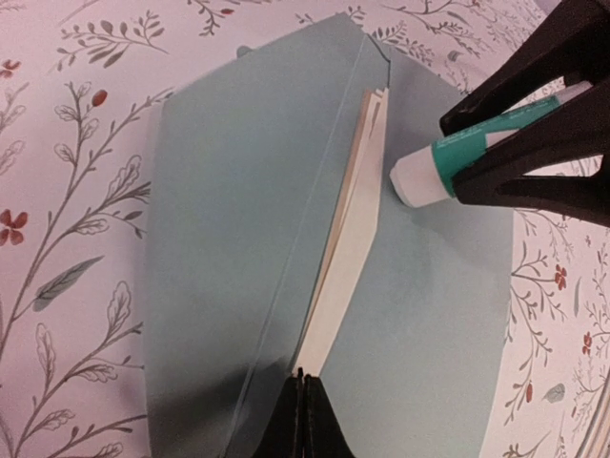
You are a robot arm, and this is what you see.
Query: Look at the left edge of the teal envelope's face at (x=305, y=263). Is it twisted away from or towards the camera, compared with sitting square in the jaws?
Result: Towards.
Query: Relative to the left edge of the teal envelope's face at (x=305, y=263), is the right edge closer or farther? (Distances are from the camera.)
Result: Farther.
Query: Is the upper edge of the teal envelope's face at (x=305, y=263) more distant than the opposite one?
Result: Yes.
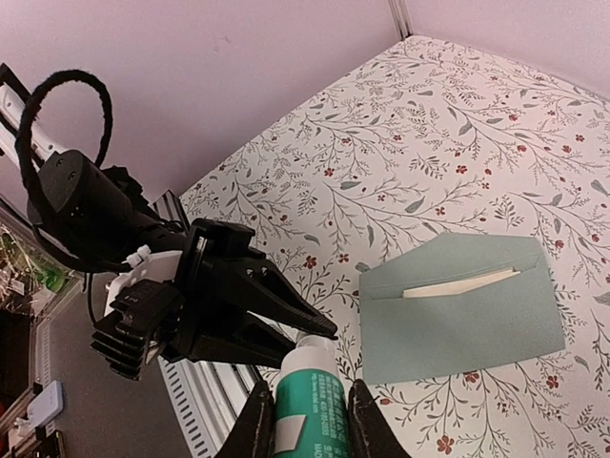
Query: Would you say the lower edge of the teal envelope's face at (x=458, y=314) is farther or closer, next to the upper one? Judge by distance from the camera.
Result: Closer.
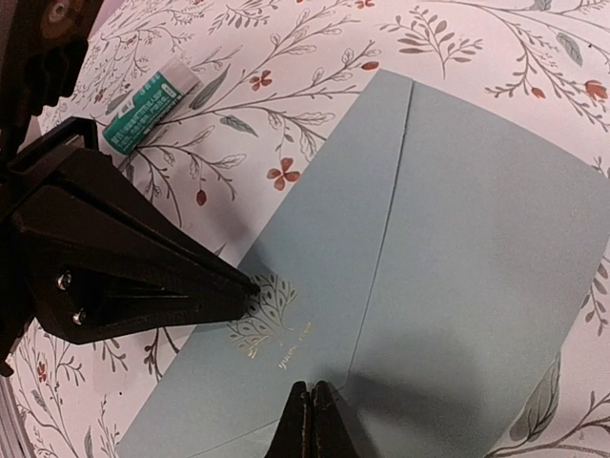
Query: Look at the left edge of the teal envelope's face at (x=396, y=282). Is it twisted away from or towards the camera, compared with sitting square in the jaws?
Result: Away.
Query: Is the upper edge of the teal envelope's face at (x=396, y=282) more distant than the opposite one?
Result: Yes.
